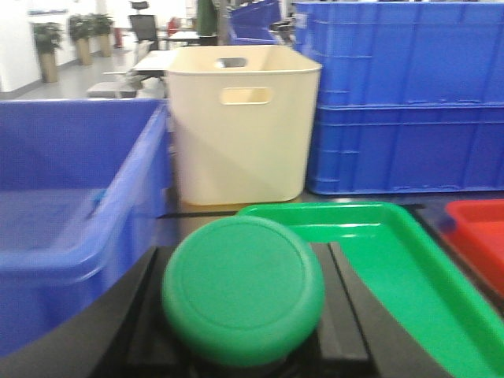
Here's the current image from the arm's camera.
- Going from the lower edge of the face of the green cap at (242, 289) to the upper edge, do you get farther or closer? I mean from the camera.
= farther
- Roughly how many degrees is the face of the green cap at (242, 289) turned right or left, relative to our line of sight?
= 1° left
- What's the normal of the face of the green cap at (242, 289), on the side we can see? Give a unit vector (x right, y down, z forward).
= (0.00, -0.75, -0.67)
